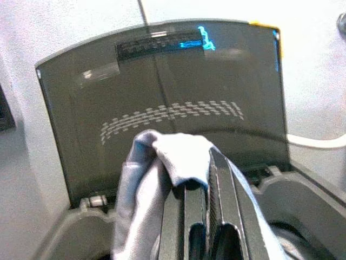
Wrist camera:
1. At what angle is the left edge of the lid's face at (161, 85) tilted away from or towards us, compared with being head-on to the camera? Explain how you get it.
Normal (right, down, forward): [0.08, 0.22, -0.97]
Result: towards by 2°
